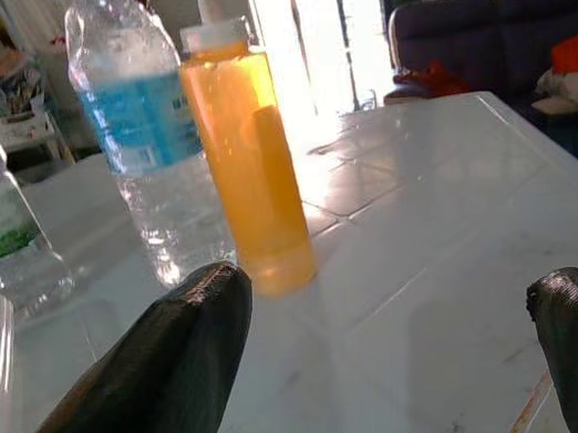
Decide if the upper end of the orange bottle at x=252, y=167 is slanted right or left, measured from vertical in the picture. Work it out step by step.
Ends: upper x=216, y=22; lower x=284, y=293
Result: Left.
